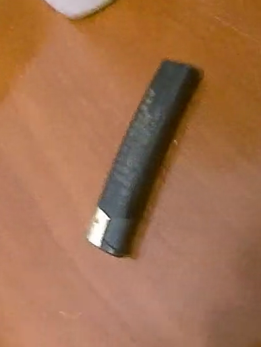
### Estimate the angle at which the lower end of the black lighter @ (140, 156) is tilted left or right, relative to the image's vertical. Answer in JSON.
{"direction": "left", "degrees": 20}

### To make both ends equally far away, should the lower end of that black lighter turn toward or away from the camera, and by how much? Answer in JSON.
{"turn": "away", "degrees": 4}

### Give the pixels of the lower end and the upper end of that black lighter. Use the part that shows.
(110, 255) and (182, 61)

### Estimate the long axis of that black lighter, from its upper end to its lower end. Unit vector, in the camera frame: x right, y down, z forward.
(-0.34, 0.94, -0.03)

